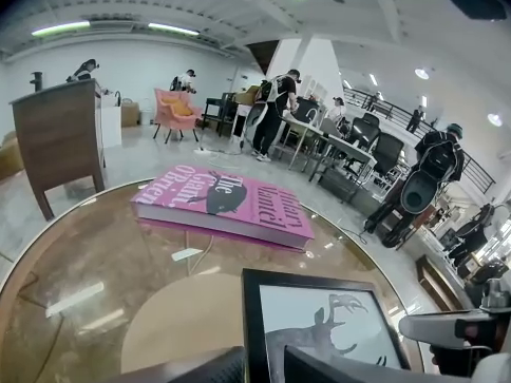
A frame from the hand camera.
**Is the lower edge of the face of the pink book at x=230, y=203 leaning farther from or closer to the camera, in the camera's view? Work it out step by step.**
Normal (right, down, forward): (0.29, -0.87, -0.40)
Result: closer to the camera

